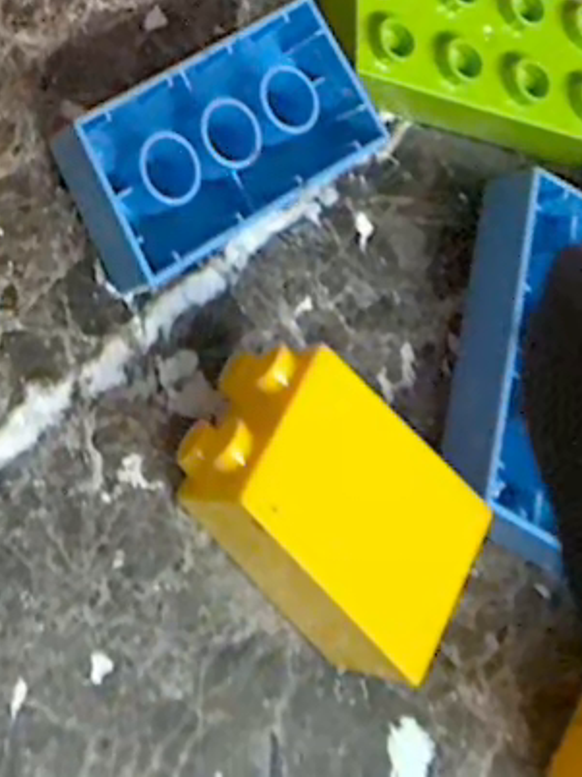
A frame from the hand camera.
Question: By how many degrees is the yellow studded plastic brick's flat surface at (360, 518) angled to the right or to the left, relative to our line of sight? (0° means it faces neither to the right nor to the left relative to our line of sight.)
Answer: to the right by 28 degrees

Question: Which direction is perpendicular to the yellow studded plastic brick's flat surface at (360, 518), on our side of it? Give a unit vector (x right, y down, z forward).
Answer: x=0.43, y=-0.07, z=-0.90

